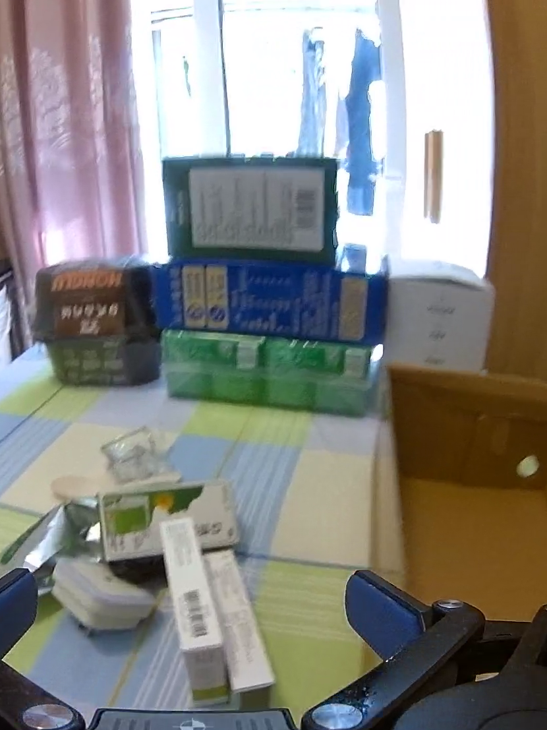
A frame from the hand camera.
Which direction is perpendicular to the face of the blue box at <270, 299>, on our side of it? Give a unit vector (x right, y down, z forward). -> [-0.17, 0.39, -0.91]
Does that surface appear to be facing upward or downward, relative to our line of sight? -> Down.
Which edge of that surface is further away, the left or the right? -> Left.
